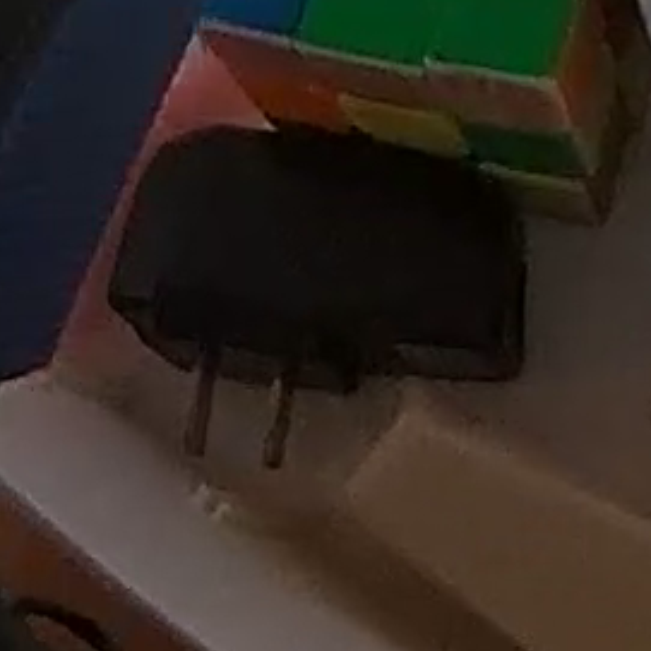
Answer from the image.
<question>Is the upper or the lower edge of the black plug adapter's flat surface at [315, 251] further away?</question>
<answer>Upper.</answer>
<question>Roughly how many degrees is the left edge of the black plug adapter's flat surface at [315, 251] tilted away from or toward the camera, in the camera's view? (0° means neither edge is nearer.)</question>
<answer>Away by 16 deg.</answer>
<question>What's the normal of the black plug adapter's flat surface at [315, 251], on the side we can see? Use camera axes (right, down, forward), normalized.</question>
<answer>(-0.26, -0.27, -0.93)</answer>
